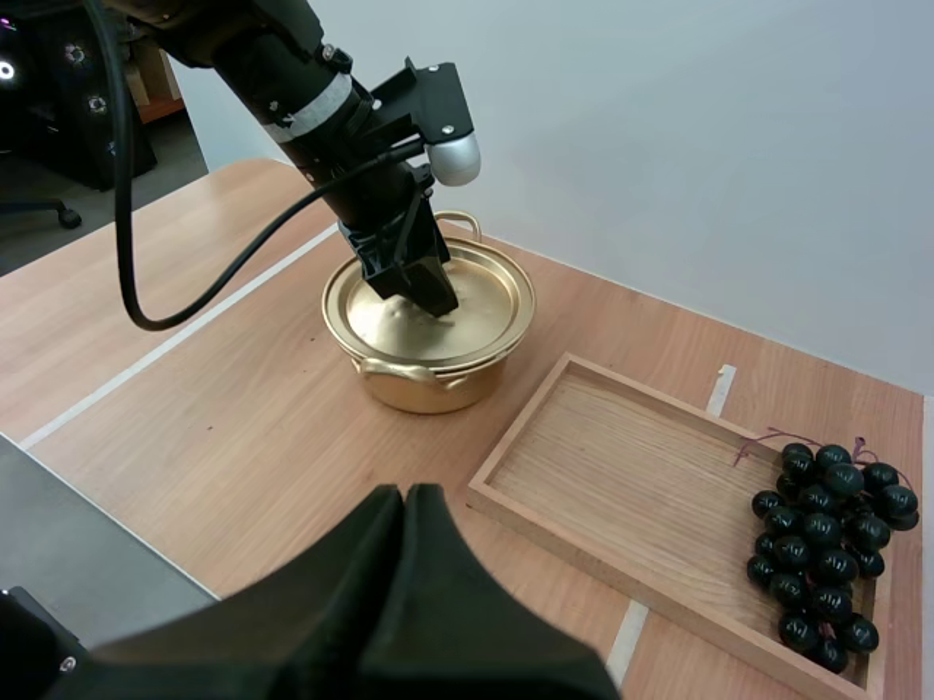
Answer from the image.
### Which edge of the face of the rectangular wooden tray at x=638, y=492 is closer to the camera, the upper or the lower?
Lower

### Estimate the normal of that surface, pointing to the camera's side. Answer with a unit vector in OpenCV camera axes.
[0.03, -0.71, -0.70]

